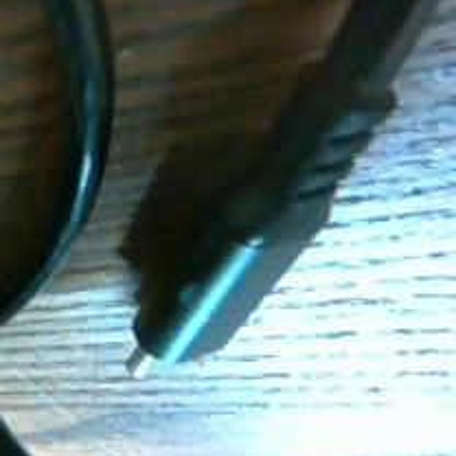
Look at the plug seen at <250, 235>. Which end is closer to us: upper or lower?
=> The upper end
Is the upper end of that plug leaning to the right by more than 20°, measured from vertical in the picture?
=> Yes
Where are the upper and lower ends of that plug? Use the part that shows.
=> <370, 81> and <137, 378>
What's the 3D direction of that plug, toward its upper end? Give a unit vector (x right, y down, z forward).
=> (0.48, -0.69, -0.54)
